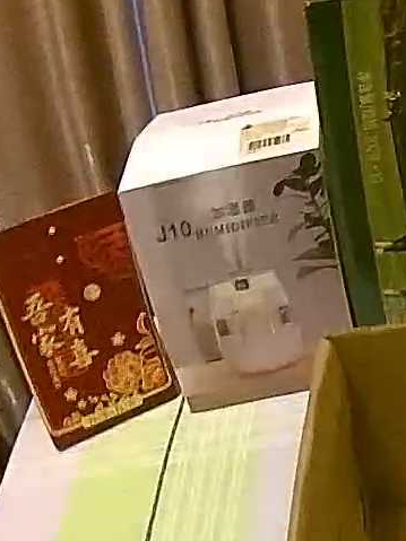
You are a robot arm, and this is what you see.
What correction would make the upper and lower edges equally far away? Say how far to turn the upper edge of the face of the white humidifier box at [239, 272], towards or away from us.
turn it away from us by 30 deg
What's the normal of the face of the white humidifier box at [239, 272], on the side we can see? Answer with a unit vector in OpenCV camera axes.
(-0.11, 0.50, -0.86)
